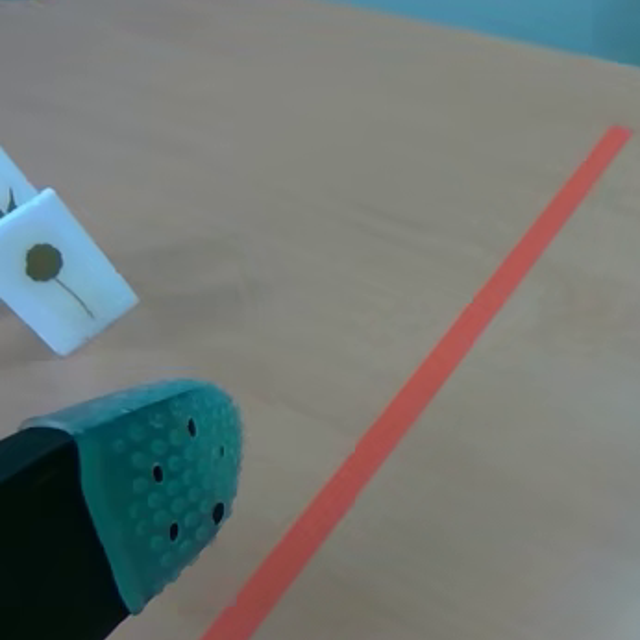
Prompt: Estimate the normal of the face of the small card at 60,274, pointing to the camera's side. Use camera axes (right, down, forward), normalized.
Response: (0.66, 0.36, -0.66)

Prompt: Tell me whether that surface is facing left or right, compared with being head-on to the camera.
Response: right

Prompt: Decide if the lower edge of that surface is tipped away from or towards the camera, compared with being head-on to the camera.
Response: away from the camera

